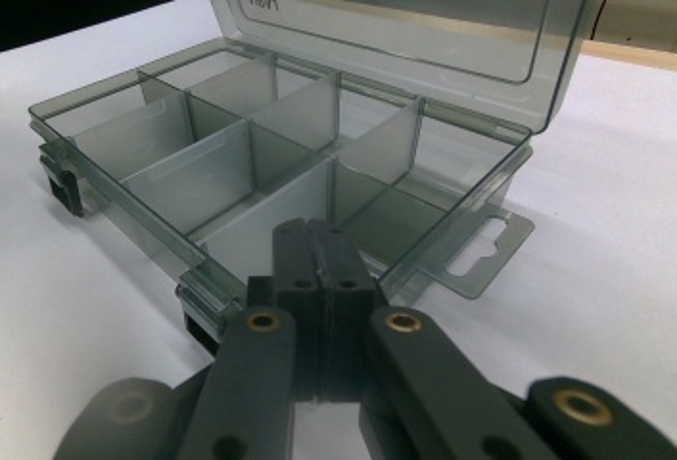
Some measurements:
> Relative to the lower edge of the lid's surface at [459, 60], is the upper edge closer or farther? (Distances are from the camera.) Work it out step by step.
Normal (right, down, forward): [-0.64, 0.63, -0.43]
Result: closer
